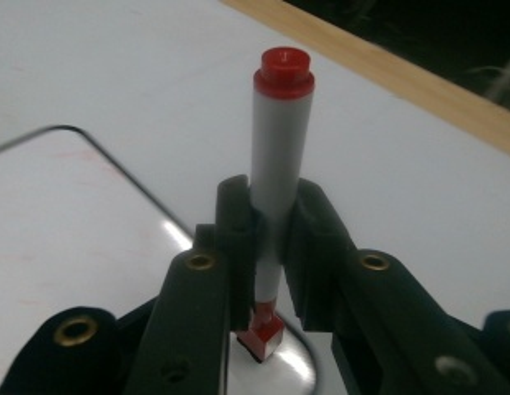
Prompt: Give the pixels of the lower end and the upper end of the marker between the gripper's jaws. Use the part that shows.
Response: (262, 360) and (284, 48)

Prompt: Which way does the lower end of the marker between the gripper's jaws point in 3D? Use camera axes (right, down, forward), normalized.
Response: (-0.02, 0.79, 0.61)

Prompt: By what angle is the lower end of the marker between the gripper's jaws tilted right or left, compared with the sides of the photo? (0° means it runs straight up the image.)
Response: 4 degrees left

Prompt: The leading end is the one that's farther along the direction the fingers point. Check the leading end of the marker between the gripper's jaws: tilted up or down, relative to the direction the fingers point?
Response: Down

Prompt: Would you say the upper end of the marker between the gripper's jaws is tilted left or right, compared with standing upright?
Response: Left

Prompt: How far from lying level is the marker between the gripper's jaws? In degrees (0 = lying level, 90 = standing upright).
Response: 76 degrees

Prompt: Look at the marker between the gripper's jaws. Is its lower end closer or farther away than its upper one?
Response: Farther away

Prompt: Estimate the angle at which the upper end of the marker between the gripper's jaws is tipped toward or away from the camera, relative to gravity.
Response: 10 degrees away

